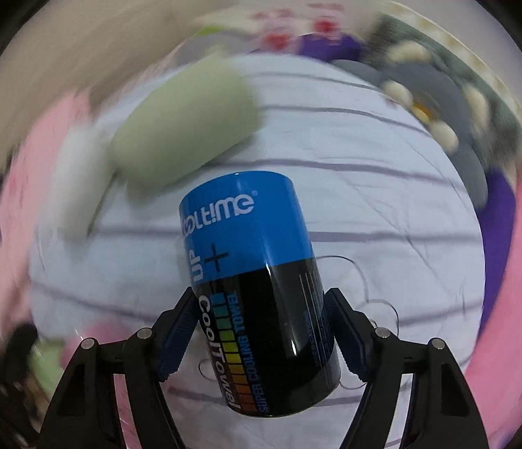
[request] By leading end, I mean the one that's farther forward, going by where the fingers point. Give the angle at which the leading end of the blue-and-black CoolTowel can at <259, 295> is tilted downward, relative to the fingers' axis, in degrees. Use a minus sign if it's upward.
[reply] -64
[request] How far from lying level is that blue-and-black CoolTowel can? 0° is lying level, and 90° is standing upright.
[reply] 3°.
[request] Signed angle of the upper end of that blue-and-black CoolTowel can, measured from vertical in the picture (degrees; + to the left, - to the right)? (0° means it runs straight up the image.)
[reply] 10
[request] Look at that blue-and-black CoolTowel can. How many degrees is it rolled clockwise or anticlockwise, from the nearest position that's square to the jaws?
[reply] Anticlockwise by 11°.
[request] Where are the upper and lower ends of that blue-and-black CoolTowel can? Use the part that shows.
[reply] <238, 172> and <283, 415>
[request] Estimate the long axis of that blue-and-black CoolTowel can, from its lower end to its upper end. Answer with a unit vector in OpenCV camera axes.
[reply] x=-0.18, y=-0.95, z=0.24
